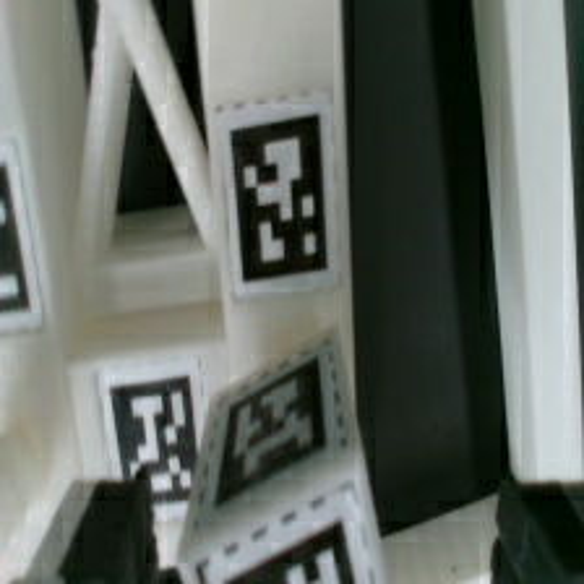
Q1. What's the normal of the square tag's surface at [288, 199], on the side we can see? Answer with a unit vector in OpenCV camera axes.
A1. x=-0.04, y=0.28, z=-0.96

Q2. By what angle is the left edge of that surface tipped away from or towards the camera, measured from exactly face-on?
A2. Away from the camera by 3 degrees

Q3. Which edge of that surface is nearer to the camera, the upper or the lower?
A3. The upper edge

